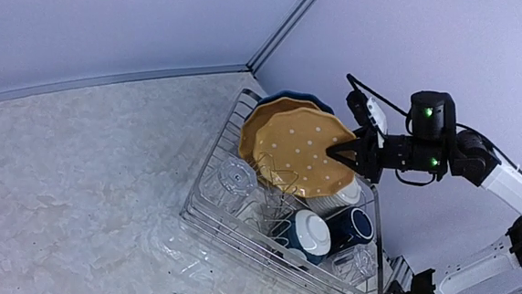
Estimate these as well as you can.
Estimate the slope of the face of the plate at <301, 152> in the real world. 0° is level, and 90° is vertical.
86°.
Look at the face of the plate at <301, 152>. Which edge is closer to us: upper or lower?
The upper edge.
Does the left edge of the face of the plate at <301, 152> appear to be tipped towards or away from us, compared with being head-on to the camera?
Away from us.
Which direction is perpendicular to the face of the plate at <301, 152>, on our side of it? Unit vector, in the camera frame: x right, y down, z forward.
(-0.28, 0.44, -0.85)
